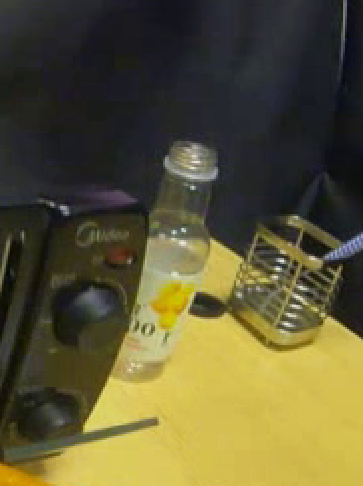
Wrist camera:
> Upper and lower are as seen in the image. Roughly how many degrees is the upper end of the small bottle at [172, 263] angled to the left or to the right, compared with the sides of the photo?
13 deg to the right
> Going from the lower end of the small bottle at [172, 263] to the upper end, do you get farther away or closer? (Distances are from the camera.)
closer
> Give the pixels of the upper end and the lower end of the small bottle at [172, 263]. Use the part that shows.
[193, 141] and [139, 382]
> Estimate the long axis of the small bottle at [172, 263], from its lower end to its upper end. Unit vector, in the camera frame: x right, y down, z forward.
[0.18, -0.96, -0.23]
